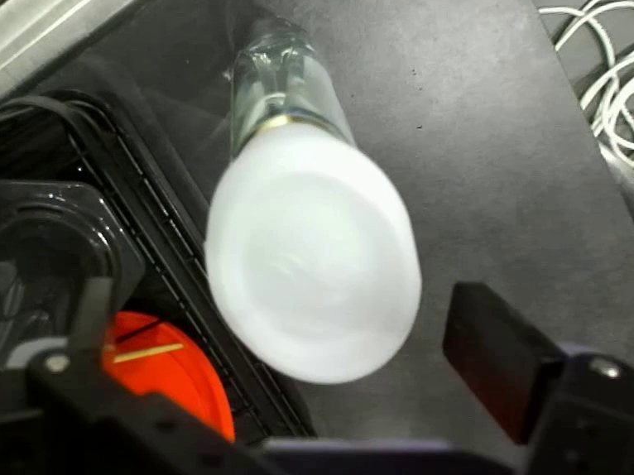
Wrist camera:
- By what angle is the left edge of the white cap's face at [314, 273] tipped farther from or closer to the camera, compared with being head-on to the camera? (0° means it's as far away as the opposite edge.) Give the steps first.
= Normal (right, down, forward): (0.07, 0.37, -0.93)
Result: closer by 4 deg
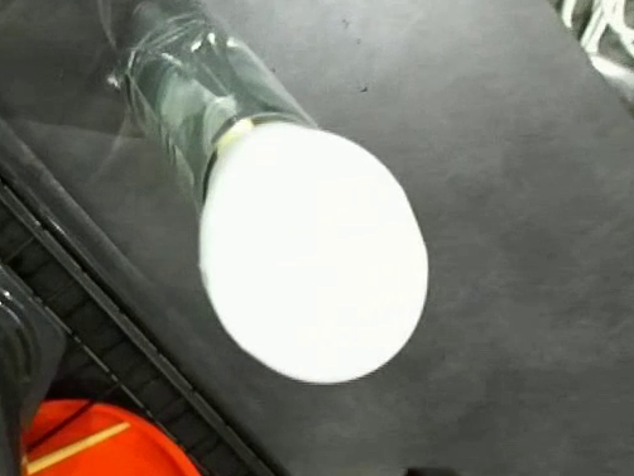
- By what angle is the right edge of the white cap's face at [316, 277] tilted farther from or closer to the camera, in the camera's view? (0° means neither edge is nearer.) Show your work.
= Normal (right, down, forward): (0.25, 0.32, -0.91)
Result: farther by 15 deg
